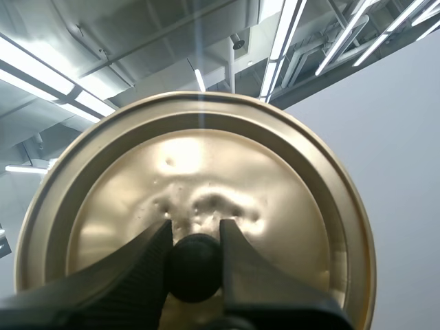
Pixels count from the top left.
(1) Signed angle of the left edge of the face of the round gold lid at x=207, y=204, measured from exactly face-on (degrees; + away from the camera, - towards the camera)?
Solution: 3
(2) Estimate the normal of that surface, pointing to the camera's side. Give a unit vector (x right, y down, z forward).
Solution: x=-0.01, y=-0.20, z=-0.98
